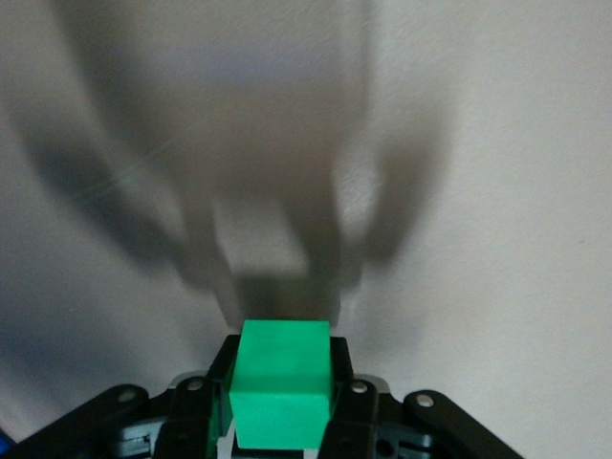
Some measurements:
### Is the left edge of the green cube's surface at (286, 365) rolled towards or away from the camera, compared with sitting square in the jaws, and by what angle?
towards by 3 deg

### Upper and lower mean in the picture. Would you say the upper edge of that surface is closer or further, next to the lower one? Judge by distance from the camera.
further

